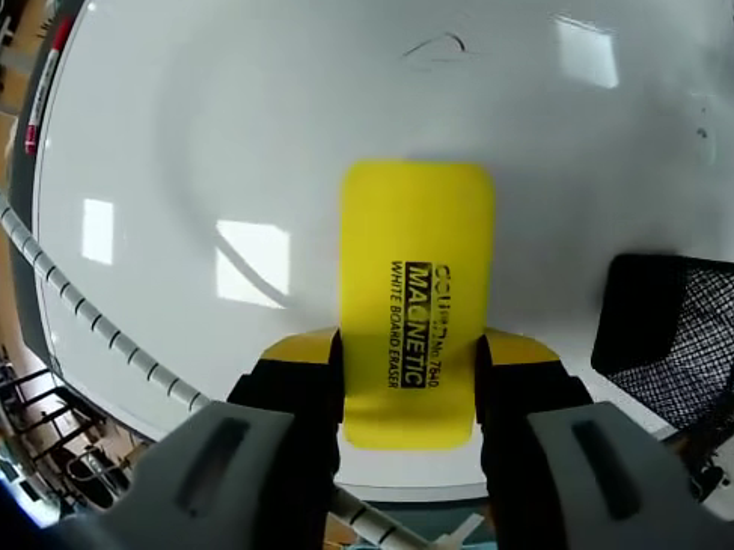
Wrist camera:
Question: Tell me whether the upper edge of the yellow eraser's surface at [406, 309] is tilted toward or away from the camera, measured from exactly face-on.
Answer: toward the camera

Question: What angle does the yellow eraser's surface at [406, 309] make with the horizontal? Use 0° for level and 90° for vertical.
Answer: 1°

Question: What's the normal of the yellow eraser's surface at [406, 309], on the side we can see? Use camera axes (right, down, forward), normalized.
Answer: [-0.07, 0.18, -0.98]

